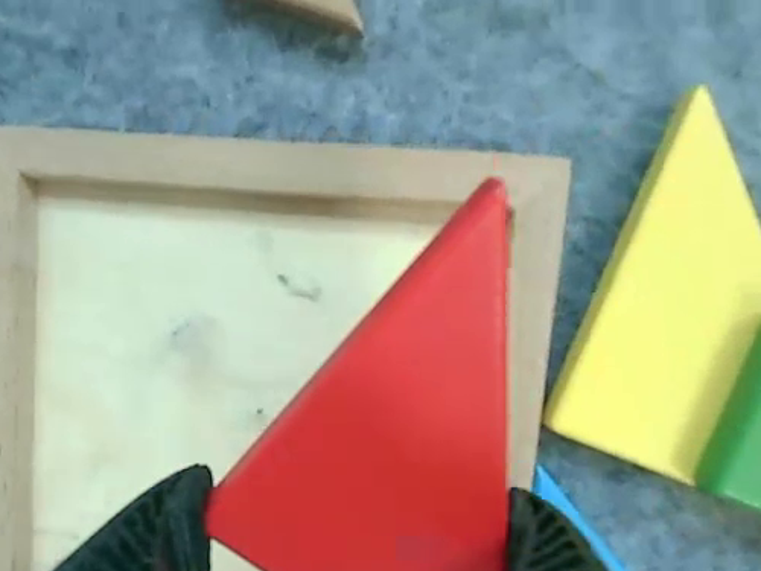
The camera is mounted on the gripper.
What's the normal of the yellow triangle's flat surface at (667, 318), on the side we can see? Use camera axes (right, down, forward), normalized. [-0.02, 0.01, -1.00]
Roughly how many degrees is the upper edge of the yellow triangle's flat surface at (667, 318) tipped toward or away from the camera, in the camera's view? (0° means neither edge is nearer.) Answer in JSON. {"direction": "toward", "degrees": 4}
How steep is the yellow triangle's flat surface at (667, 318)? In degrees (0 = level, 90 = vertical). 1 deg
